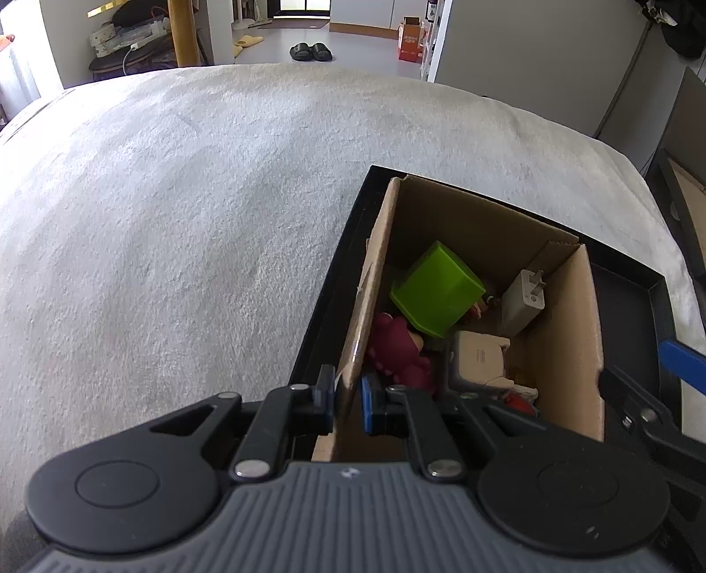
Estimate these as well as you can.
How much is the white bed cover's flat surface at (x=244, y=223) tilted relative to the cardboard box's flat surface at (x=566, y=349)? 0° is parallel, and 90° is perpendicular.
87 degrees
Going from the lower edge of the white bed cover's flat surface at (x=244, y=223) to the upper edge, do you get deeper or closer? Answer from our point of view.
Deeper
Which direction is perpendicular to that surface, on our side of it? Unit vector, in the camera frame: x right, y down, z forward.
x=0.08, y=-0.55, z=-0.83
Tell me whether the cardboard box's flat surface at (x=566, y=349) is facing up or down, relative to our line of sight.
Up
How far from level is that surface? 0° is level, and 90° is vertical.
87 degrees
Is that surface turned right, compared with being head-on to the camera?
Nope
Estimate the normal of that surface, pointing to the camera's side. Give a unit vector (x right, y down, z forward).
x=-0.97, y=-0.24, z=0.01
